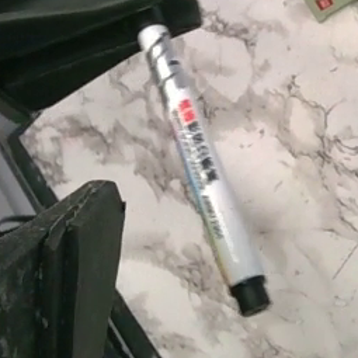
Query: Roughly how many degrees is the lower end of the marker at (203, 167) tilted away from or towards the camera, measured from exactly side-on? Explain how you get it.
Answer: Ends: lower (256, 313); upper (152, 24)
Axis, upper to lower (right, down, forward): (0.28, 0.83, -0.49)
Result: 32 degrees towards
